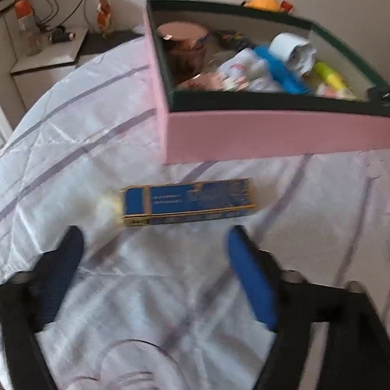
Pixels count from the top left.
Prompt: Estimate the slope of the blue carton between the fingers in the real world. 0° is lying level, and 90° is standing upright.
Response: 1 degree

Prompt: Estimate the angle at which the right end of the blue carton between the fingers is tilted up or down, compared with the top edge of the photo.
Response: Up by 6 degrees

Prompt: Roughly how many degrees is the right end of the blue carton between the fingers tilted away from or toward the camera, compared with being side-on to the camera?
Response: Away from the camera by 11 degrees

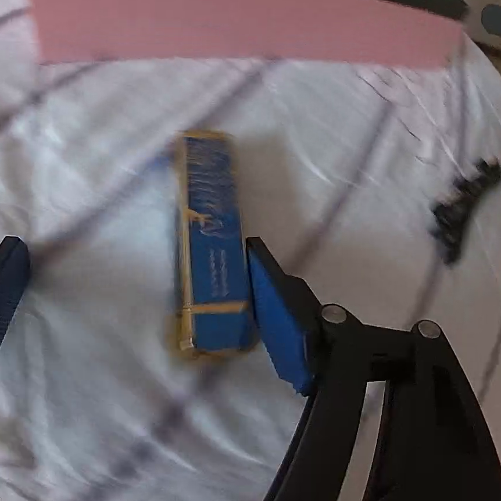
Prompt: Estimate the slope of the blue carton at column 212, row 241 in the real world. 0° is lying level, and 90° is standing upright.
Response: 6 degrees

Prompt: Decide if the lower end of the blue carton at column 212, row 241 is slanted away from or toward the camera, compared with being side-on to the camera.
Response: Toward the camera

